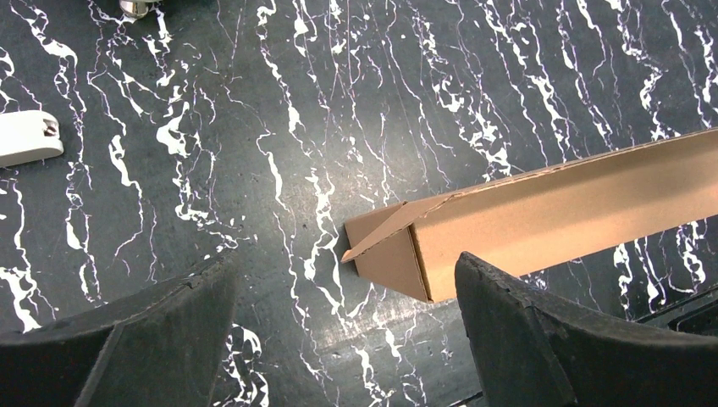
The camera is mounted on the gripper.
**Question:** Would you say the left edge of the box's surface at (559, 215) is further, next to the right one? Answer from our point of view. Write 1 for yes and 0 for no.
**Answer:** 0

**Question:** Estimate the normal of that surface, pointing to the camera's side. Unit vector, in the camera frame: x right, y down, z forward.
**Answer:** (0.22, -0.03, -0.97)

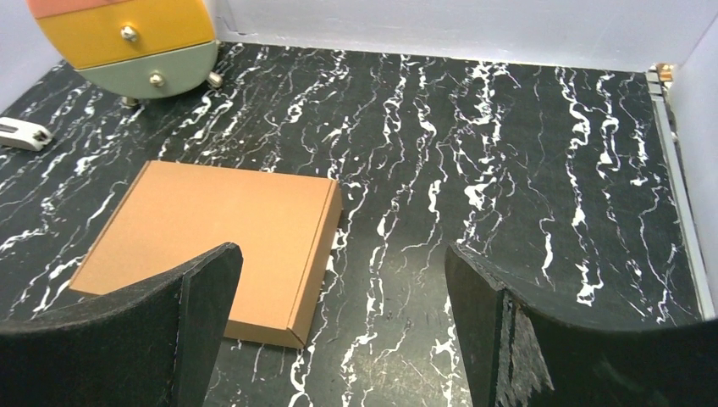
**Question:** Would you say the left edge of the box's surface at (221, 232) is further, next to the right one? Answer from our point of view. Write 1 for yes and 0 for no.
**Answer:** 1

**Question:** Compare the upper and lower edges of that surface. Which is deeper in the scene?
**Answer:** Upper.

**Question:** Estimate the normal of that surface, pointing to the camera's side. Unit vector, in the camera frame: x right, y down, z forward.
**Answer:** (-0.10, -0.56, -0.82)

